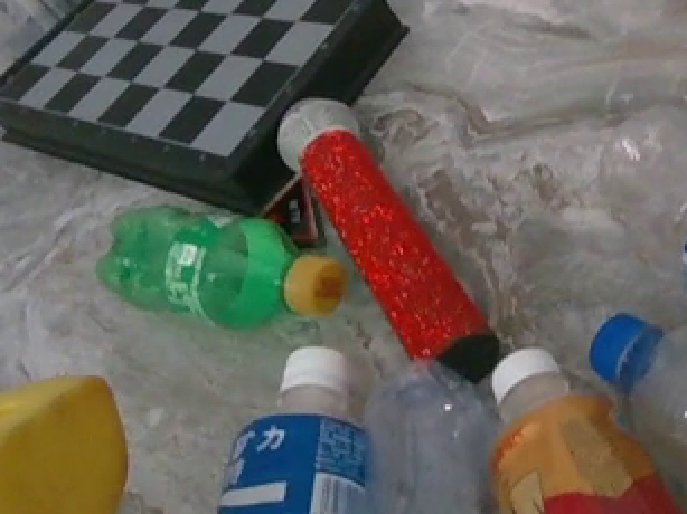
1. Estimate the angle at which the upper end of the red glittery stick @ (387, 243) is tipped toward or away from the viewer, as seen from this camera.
Away by 46°
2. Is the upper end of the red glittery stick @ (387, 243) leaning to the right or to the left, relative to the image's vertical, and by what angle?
Left by 34°
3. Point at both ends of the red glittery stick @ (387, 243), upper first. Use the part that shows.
(315, 136) and (459, 352)
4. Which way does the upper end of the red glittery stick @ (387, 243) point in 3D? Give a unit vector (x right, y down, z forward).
x=-0.36, y=-0.60, z=0.71
